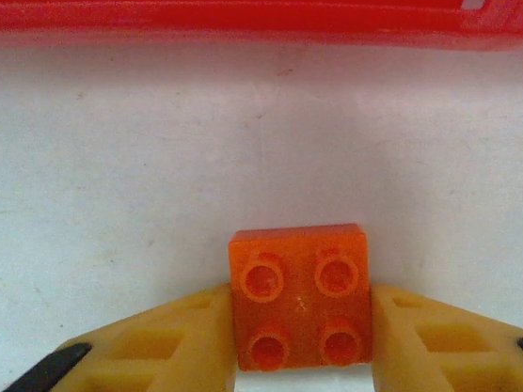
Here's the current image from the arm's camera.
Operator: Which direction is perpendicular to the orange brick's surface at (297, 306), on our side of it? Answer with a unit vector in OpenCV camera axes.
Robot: [-0.09, 0.11, -0.99]
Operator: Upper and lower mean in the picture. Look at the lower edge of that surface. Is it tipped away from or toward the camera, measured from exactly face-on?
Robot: Away from the camera
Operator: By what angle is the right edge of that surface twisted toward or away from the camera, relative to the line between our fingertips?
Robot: Away from the camera by 1°
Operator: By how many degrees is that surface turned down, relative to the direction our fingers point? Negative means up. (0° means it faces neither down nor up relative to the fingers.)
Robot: -24
